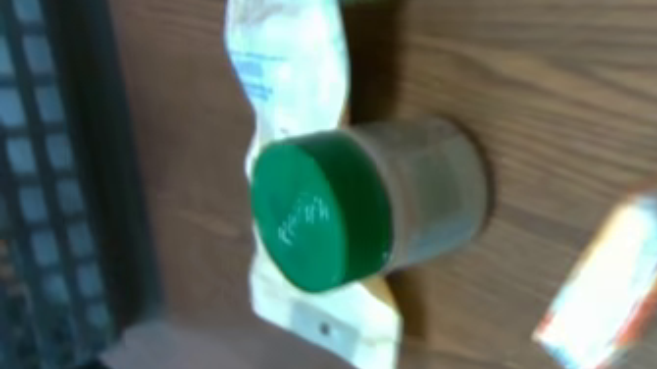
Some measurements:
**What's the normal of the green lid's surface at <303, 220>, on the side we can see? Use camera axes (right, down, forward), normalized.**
[-0.80, 0.18, -0.57]

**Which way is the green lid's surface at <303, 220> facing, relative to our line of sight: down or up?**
down

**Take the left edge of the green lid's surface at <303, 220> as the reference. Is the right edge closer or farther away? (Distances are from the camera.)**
closer

